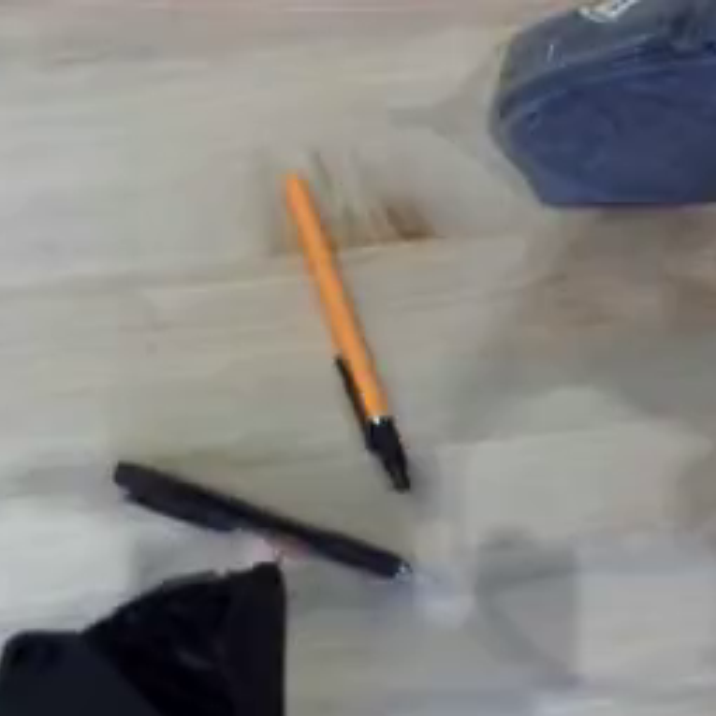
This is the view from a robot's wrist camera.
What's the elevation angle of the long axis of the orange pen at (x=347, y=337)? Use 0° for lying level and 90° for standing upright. 0 degrees.
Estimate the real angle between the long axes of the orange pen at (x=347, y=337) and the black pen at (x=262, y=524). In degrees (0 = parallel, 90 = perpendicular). 54 degrees.
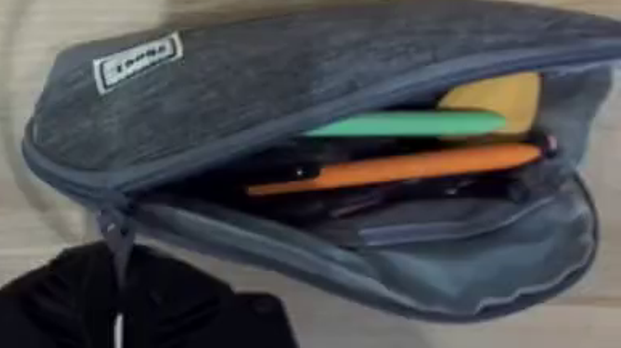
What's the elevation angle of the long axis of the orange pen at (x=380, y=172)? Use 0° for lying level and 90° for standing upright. 2 degrees.
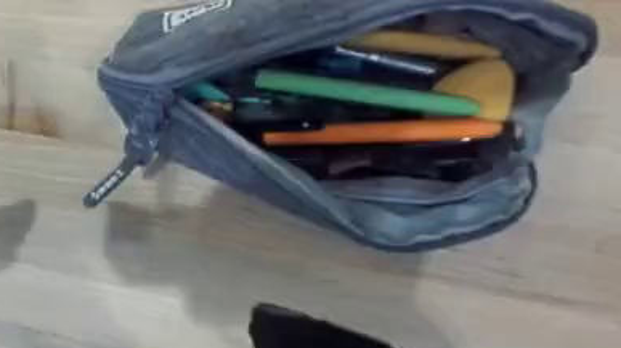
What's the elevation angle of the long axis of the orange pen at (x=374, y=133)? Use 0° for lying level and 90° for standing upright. 6 degrees.
